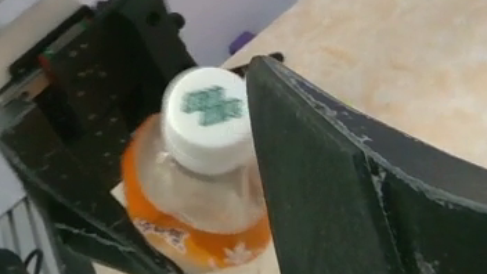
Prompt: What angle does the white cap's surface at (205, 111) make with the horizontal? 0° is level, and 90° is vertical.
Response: 31°.

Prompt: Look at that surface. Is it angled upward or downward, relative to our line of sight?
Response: Upward.

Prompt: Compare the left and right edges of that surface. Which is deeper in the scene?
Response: The left edge.

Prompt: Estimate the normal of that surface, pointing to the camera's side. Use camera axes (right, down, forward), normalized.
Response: (-0.11, -0.44, -0.89)

